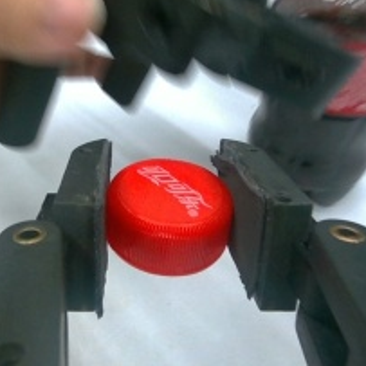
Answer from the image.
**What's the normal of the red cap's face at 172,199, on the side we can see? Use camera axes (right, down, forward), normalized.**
[0.11, -0.79, -0.61]

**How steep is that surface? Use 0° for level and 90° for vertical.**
12 degrees

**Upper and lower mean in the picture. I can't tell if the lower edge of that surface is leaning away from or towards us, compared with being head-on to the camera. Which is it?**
towards

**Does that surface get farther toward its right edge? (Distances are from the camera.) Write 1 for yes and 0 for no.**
1

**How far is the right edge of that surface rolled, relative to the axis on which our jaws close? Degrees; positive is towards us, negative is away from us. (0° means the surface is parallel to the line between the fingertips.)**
-2

